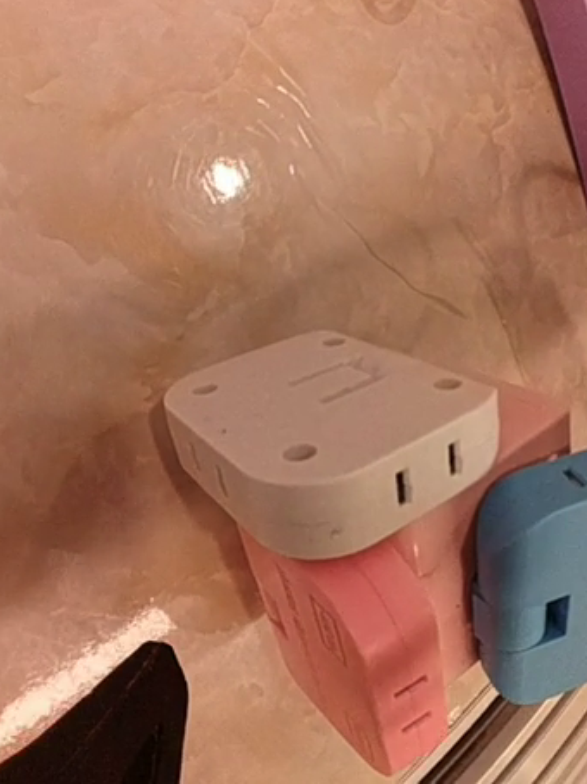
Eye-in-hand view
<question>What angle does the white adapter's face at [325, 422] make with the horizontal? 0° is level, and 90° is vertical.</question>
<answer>71°</answer>
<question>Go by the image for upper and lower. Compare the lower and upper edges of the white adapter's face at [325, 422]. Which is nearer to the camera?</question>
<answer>Lower</answer>
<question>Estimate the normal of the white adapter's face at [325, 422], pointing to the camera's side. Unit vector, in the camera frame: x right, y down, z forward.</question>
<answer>(-0.18, -0.87, -0.45)</answer>
